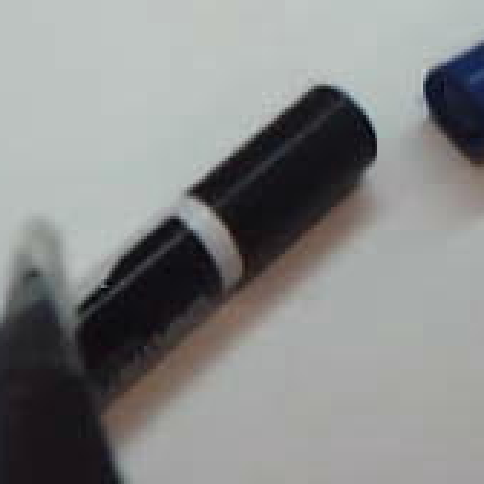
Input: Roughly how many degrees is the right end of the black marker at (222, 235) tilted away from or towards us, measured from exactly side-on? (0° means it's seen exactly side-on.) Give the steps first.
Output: Ends: right (358, 108); left (78, 369)
Axis, left to right (right, down, forward): [0.68, -0.61, 0.42]
Result: 25 deg away from us
